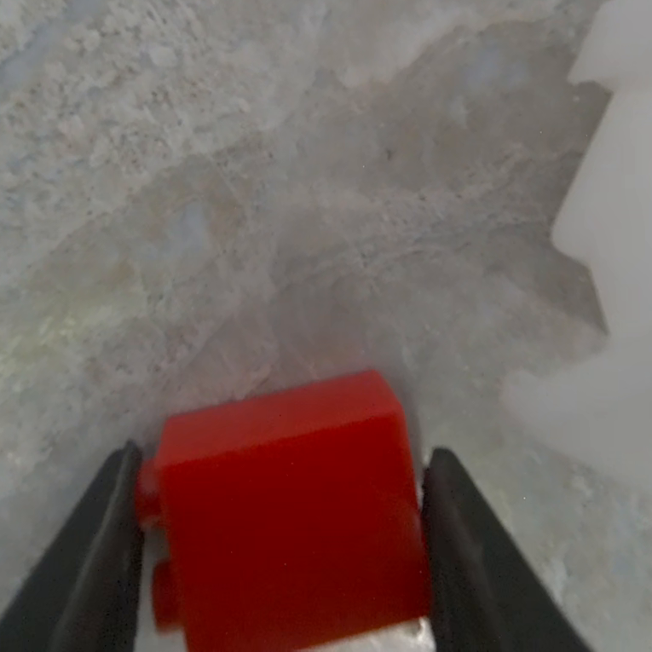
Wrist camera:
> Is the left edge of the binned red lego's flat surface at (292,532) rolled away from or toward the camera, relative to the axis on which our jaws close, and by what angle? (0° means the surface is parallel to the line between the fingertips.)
Toward the camera by 2°.
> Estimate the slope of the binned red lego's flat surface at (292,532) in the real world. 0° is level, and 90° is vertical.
3°.
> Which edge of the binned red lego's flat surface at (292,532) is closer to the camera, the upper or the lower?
The upper edge.
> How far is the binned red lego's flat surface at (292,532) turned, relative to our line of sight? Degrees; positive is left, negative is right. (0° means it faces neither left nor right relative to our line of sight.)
-4
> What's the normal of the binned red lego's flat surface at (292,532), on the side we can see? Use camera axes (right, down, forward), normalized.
[0.12, 0.25, -0.96]
